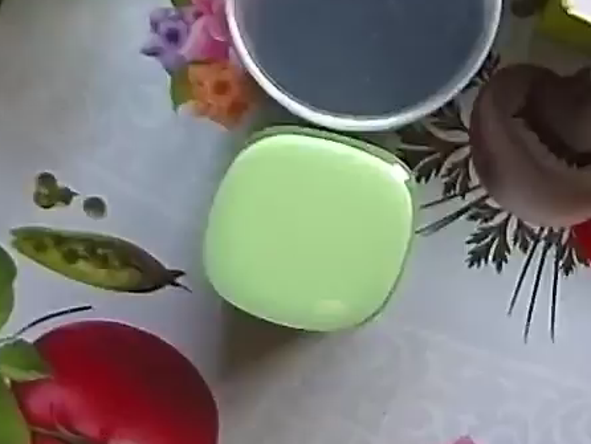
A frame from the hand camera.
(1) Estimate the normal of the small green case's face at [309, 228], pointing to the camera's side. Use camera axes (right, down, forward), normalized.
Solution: [-0.06, 0.05, -1.00]
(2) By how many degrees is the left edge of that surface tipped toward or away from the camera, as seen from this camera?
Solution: 2° away.
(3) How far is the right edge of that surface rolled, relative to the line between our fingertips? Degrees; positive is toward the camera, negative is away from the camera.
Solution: 6
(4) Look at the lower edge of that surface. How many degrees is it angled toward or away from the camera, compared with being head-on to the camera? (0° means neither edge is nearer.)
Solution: 3° away.
